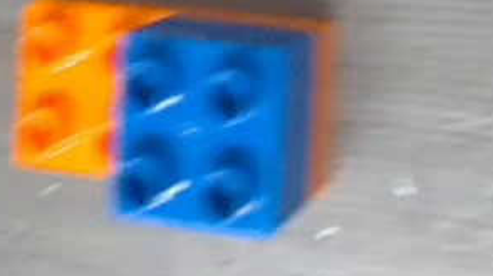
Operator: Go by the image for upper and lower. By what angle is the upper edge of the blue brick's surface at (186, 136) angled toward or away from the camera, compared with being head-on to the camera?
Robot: toward by 15°
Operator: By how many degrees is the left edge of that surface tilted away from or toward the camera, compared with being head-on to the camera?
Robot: away by 27°
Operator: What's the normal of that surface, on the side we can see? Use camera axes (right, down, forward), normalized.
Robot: (-0.40, 0.23, -0.89)
